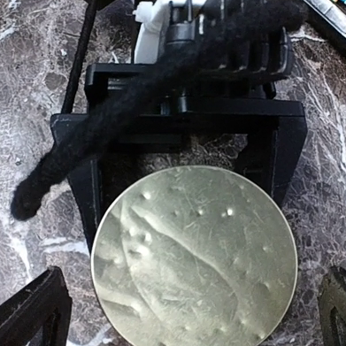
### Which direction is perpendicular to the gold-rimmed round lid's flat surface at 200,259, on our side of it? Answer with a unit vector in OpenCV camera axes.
(0.05, -0.39, -0.92)

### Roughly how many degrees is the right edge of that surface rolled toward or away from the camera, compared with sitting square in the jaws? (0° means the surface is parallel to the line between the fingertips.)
away from the camera by 7 degrees

